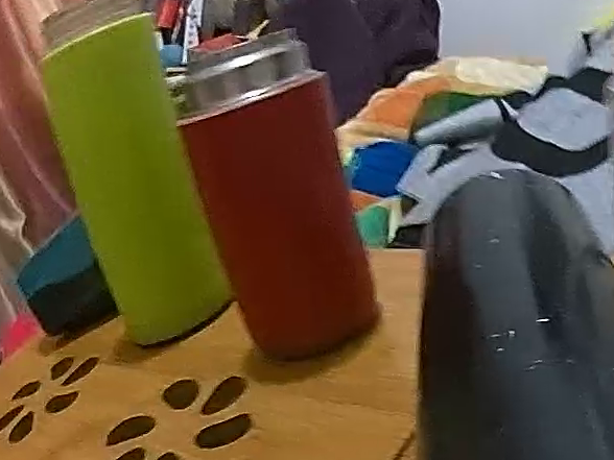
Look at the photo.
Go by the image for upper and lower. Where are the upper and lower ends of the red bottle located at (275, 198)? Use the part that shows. (236, 43) and (325, 351)
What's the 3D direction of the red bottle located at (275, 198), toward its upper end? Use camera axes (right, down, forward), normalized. (-0.29, -0.91, -0.30)
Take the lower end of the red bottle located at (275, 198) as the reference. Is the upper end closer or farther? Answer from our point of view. Closer
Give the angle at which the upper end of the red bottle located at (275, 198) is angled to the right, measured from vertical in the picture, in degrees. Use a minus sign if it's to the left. -16
